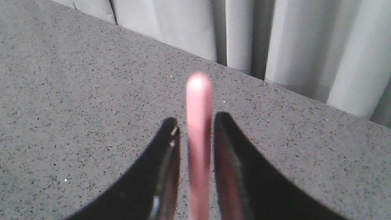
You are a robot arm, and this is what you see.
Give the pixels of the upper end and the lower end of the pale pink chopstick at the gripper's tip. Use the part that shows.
(x=200, y=73) and (x=197, y=219)
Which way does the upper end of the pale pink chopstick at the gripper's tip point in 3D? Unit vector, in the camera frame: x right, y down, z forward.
[0.01, -0.88, -0.47]
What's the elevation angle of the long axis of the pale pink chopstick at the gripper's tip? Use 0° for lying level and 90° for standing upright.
69°.
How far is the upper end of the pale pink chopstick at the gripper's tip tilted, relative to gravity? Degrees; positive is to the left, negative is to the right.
-3
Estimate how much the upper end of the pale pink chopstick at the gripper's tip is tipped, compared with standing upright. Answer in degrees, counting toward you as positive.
-21
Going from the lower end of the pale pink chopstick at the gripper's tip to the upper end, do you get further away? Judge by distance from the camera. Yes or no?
No.
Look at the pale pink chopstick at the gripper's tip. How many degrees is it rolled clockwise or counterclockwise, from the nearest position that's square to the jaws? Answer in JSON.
{"direction": "CW", "degrees": 2}
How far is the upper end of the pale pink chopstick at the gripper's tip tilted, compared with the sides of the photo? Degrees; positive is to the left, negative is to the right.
-1
